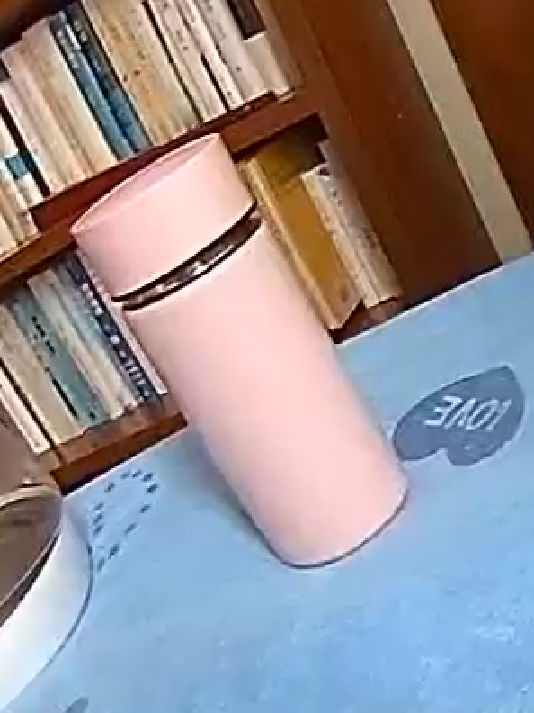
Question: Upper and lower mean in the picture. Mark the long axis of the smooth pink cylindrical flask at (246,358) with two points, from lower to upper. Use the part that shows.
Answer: (361,544) and (139,169)

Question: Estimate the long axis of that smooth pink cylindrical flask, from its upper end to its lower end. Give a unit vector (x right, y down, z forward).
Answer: [0.50, 0.81, 0.31]

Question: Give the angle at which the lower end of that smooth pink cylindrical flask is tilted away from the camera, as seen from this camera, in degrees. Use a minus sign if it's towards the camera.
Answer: 18

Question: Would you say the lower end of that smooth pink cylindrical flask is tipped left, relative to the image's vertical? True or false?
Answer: False

